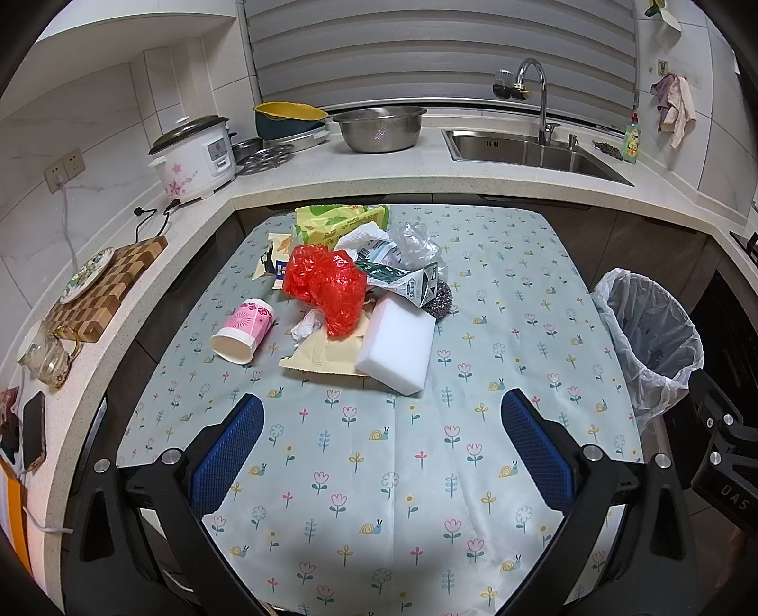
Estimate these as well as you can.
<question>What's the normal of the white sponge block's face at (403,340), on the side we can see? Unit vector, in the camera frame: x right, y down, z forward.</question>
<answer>[0.54, -0.46, -0.70]</answer>
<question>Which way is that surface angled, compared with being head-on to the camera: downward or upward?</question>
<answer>Up.</answer>
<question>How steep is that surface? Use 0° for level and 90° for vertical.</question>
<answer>41 deg.</answer>
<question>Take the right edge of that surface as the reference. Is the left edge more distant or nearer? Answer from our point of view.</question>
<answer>Nearer.</answer>
